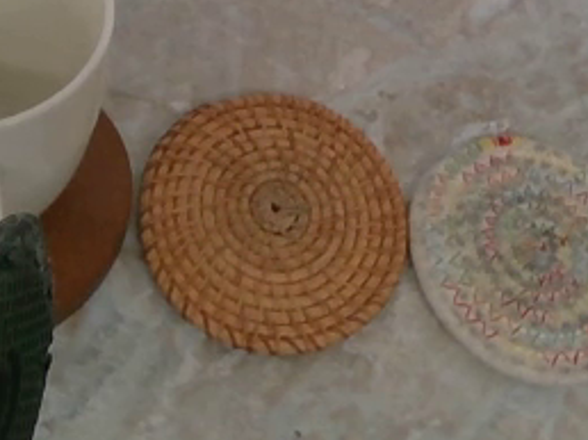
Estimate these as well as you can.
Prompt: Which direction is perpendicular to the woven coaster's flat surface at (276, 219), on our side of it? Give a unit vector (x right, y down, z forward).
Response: [0.22, -0.41, -0.88]

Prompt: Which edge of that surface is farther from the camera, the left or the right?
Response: right

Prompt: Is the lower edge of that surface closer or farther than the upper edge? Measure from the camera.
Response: closer

